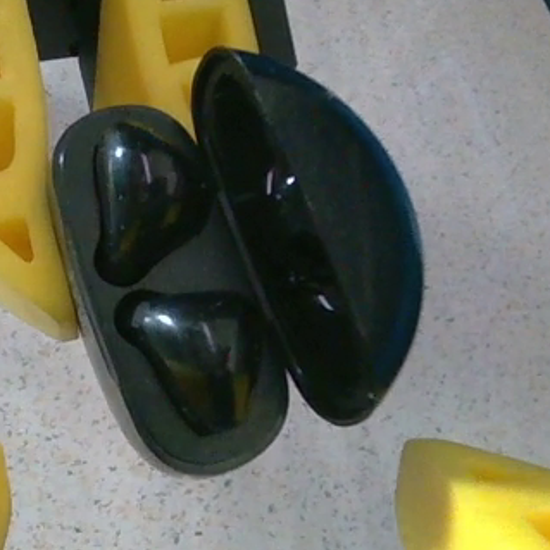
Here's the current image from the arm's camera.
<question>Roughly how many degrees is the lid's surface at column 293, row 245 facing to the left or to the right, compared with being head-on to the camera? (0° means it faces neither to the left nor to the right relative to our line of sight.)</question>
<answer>Left by 57°.</answer>
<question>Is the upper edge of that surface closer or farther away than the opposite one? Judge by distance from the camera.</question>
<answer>Closer.</answer>
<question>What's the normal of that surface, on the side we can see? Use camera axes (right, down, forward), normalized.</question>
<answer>x=-0.83, y=0.26, z=-0.49</answer>
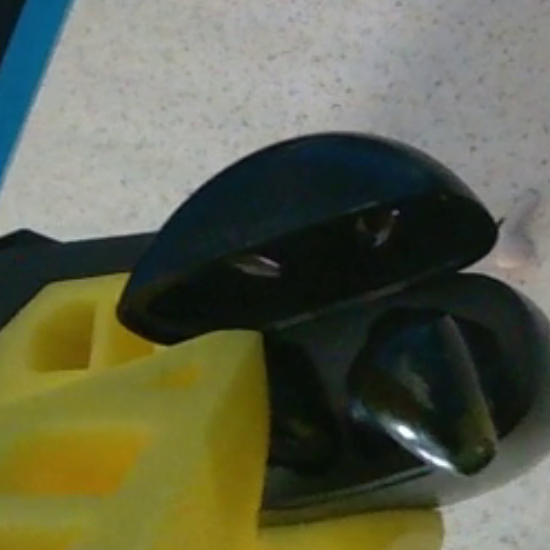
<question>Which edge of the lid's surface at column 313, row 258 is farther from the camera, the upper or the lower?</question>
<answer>Lower.</answer>
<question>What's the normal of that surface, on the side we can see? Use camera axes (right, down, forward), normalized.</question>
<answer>x=-0.01, y=0.83, z=-0.55</answer>
